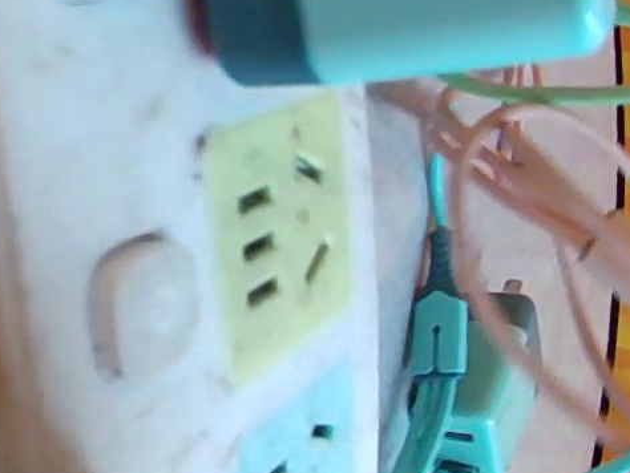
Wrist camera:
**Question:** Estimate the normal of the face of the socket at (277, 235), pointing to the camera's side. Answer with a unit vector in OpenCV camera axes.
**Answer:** (0.89, 0.05, -0.46)

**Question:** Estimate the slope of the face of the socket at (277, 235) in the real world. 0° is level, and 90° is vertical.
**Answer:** 3 deg

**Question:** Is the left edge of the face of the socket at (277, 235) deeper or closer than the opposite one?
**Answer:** closer

